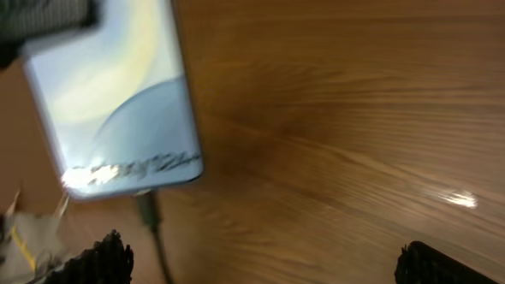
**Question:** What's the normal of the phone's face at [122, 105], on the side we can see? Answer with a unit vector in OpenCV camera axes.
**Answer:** [-0.04, 0.21, -0.98]

